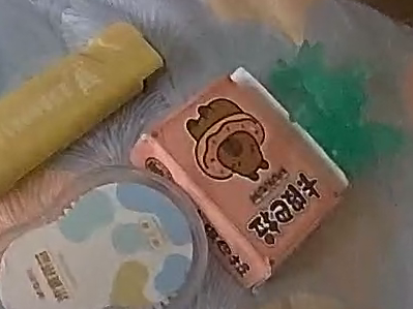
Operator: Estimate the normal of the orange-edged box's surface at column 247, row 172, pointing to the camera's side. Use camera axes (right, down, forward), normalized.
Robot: [0.35, -0.46, -0.82]
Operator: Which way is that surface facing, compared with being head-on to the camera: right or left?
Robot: right
